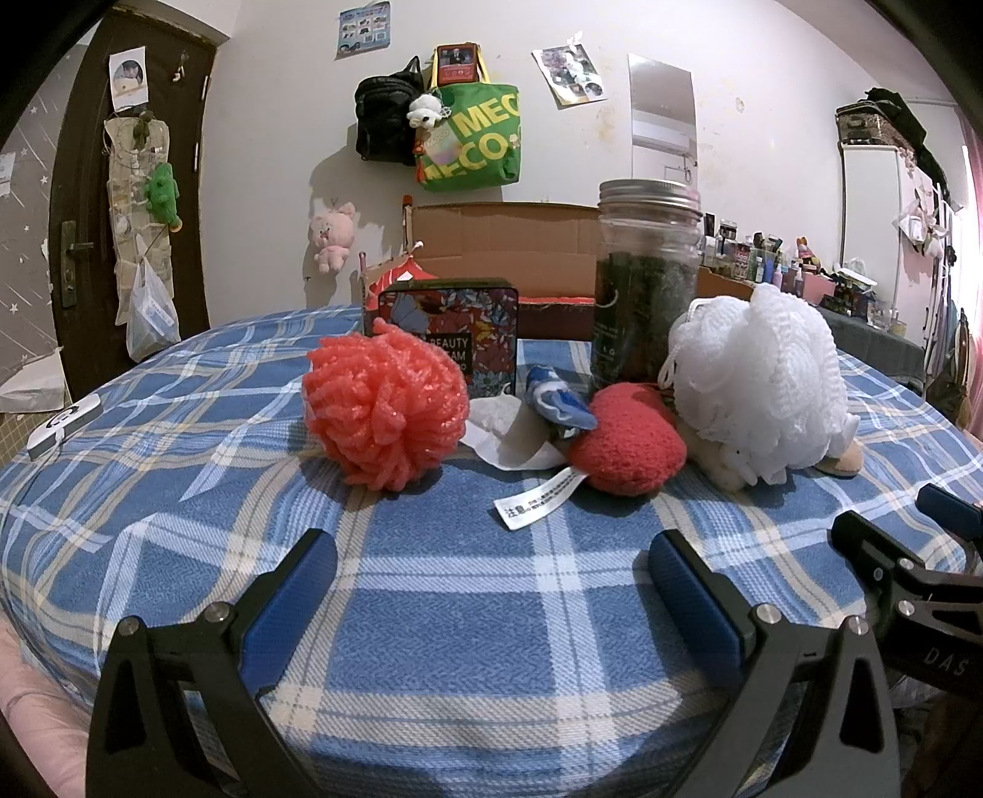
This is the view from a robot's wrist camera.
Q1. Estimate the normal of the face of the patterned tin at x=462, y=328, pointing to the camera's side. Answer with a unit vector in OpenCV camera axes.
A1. x=0.07, y=0.42, z=-0.91

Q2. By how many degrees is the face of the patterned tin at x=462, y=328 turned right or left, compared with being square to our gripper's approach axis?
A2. 4 degrees right

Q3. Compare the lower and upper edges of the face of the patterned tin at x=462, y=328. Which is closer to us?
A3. Upper

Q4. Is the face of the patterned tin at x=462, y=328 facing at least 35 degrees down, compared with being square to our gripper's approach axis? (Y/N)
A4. N

